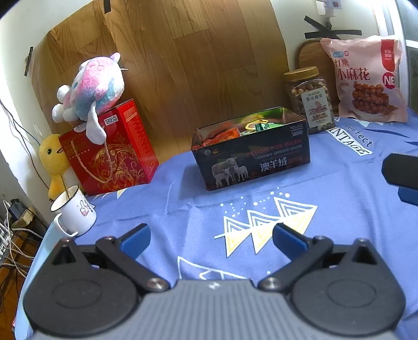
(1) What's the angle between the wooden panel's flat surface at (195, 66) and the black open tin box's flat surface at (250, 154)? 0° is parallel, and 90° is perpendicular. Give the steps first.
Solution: Normal (right, down, forward): (0.02, 0.55, -0.83)
Other normal: (0.02, 0.47, -0.88)
Result: 6°
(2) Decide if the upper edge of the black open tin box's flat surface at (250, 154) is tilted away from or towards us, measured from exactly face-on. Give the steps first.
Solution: Normal (right, down, forward): (0.02, 0.47, -0.88)
Result: towards us
